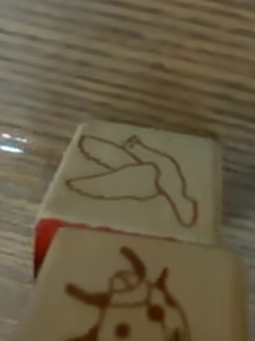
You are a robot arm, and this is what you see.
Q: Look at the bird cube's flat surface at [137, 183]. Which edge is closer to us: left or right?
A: left
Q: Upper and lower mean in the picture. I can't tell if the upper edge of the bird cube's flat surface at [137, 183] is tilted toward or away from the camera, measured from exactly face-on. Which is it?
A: away
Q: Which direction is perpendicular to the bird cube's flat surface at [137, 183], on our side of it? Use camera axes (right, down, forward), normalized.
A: [0.10, -0.80, -0.59]
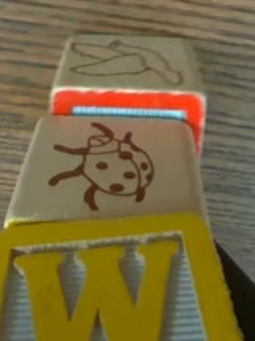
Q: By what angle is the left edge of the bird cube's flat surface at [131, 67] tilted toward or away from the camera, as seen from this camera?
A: toward by 6°
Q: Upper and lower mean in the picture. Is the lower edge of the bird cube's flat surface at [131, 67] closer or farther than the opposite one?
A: closer
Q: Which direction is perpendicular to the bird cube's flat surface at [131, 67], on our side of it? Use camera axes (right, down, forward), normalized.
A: [0.04, -0.83, -0.56]
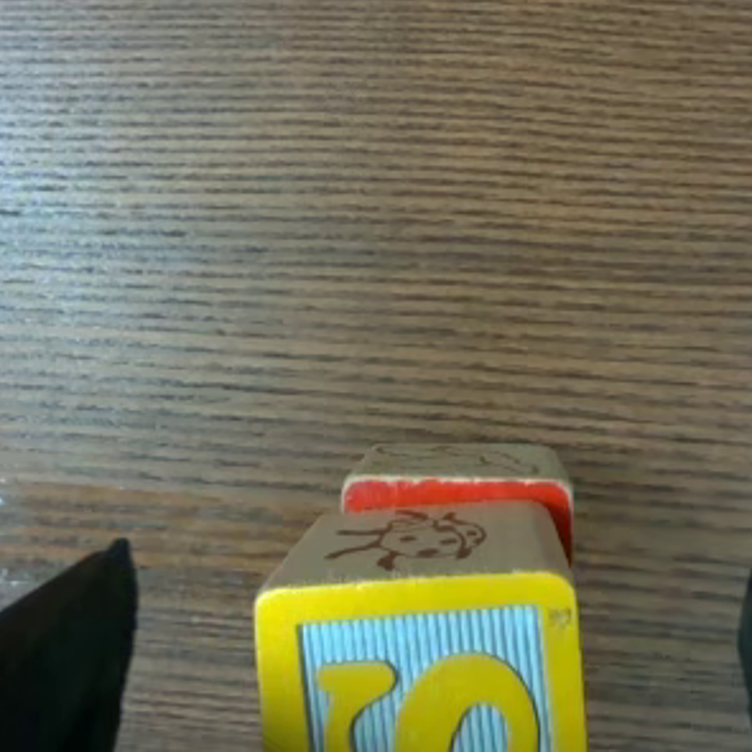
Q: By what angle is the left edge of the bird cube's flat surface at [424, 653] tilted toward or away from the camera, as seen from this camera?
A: away by 5°
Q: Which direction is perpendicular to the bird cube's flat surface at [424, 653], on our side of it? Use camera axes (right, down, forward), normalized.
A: [-0.14, 0.06, -0.99]
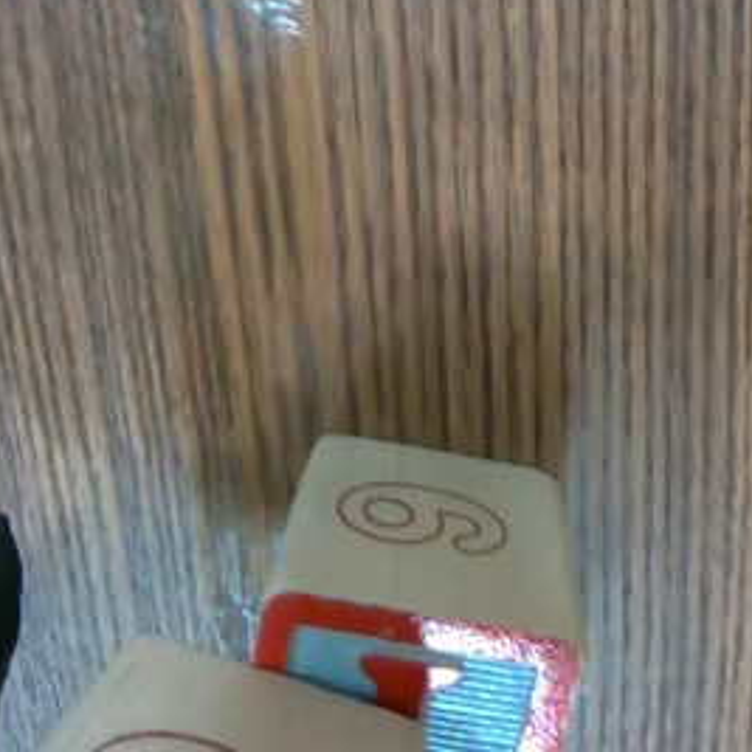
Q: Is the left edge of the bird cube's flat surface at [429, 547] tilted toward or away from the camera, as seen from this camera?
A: toward
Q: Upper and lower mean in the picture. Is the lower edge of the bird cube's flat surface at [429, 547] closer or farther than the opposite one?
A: closer
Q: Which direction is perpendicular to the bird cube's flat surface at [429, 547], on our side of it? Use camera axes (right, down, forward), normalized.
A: [0.15, -0.89, -0.43]
